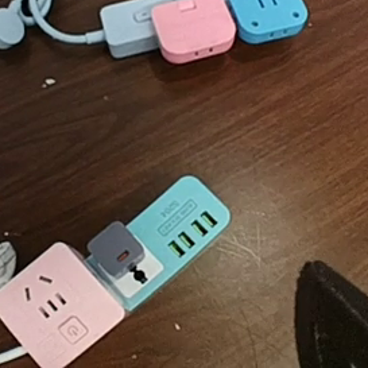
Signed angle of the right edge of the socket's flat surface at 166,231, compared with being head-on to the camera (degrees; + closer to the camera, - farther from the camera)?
0
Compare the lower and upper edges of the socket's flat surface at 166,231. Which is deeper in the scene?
Upper.
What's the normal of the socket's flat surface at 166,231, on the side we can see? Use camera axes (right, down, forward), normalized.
(0.04, -0.28, -0.96)
